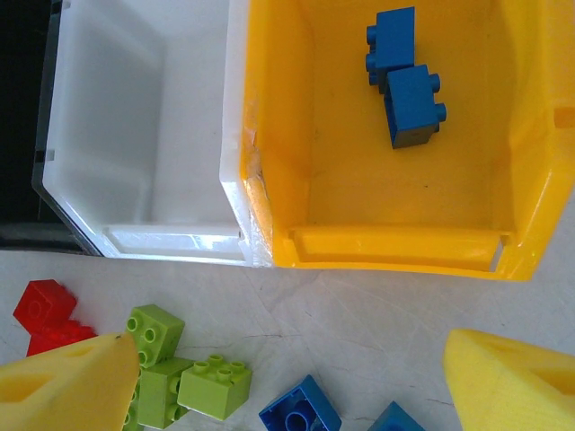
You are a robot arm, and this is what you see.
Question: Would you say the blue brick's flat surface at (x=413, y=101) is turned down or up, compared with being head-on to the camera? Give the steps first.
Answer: Normal (right, down, forward): [-0.29, -0.09, -0.95]
Result: Up

